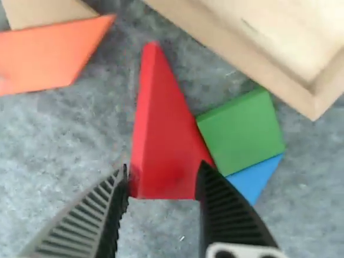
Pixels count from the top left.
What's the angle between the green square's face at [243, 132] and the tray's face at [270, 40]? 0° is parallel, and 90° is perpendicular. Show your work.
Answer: Normal (right, down, forward): [0.04, 0.40, -0.92]
Other normal: [0.10, 0.39, -0.91]
Result: 3 deg
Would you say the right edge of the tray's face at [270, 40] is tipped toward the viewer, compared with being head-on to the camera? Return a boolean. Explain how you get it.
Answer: Normal (right, down, forward): [0.10, 0.39, -0.91]
Result: false
